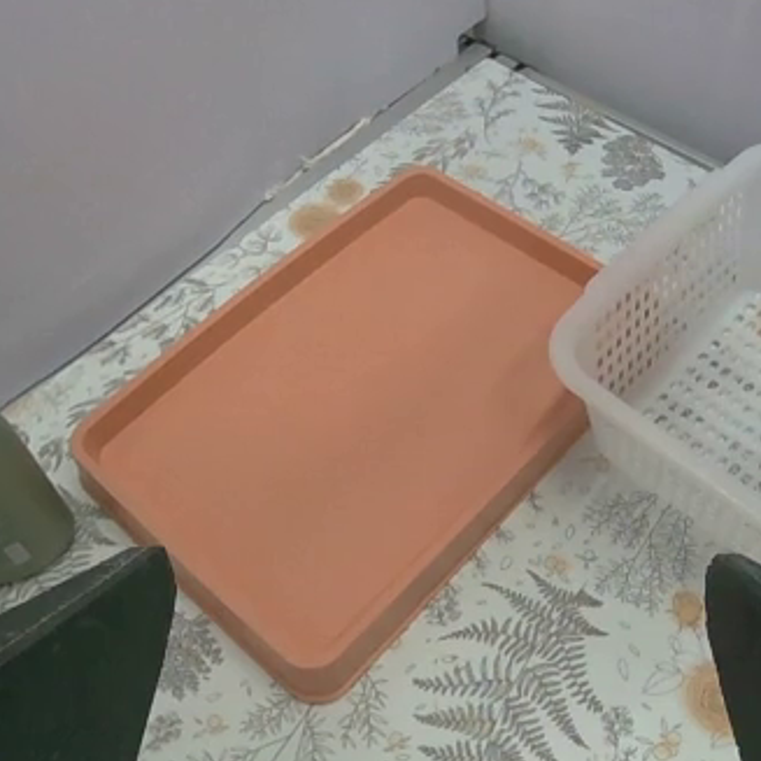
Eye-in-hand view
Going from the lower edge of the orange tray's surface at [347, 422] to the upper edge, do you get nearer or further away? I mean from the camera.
Further away.
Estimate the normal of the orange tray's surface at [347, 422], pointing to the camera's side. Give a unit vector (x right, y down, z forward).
x=-0.05, y=-0.60, z=-0.80
